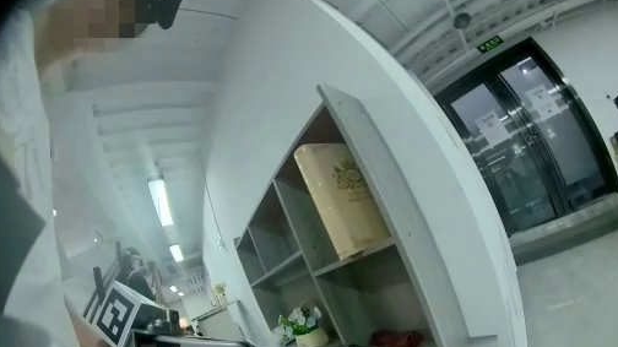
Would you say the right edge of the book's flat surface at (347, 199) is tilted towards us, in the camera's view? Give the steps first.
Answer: Normal (right, down, forward): x=0.21, y=-0.59, z=-0.78
Result: no
